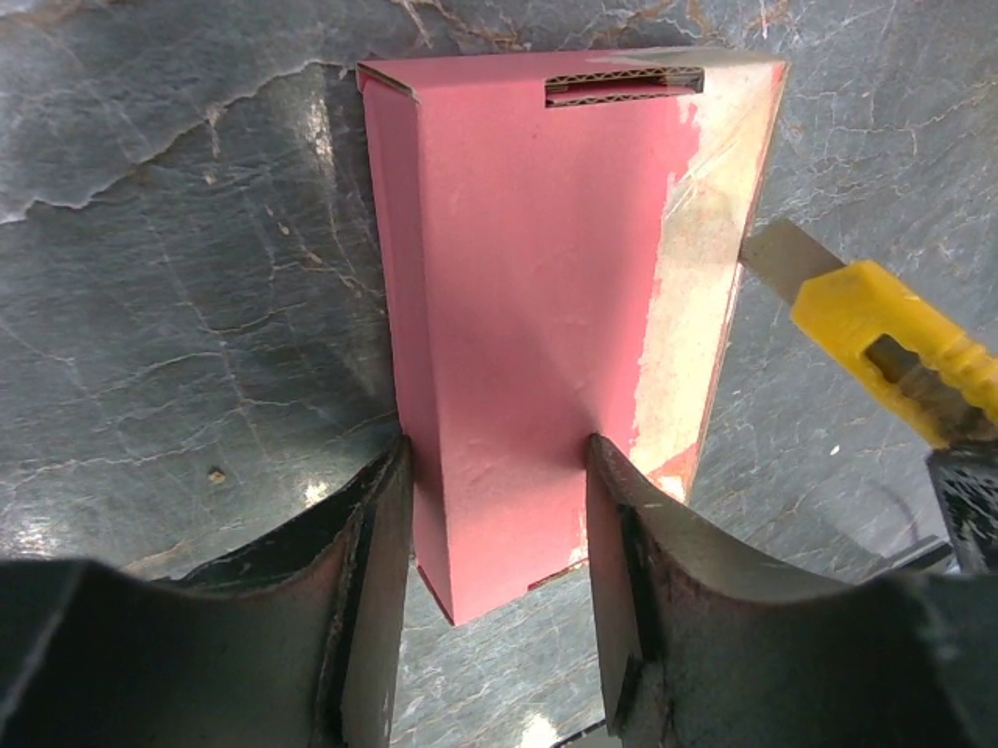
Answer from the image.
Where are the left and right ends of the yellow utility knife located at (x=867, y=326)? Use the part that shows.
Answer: (x=757, y=228) and (x=994, y=439)
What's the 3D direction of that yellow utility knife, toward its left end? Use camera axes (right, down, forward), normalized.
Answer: (-0.54, -0.73, 0.42)
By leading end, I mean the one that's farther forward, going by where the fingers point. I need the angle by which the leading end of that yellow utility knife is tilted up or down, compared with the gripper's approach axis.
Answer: 11° up
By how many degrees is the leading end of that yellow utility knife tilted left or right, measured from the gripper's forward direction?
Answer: 33° left
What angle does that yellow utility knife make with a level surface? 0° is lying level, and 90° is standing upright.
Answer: 67°
